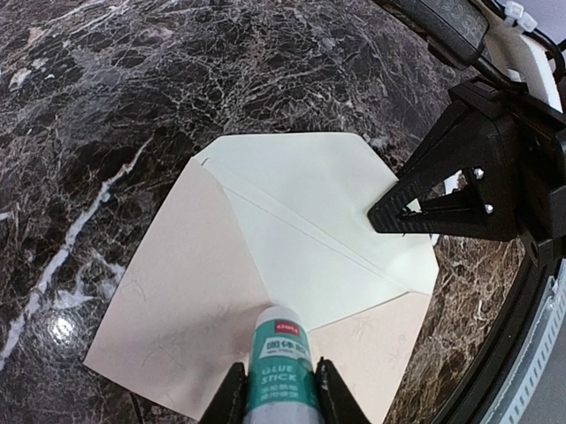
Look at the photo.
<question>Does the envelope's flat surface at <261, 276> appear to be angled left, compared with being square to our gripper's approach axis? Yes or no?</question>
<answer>No.</answer>
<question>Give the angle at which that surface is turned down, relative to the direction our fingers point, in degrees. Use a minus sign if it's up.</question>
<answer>-36</answer>
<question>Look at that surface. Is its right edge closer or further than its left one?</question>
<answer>Further.</answer>
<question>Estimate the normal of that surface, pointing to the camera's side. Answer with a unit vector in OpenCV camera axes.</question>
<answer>(0.31, -0.22, -0.93)</answer>
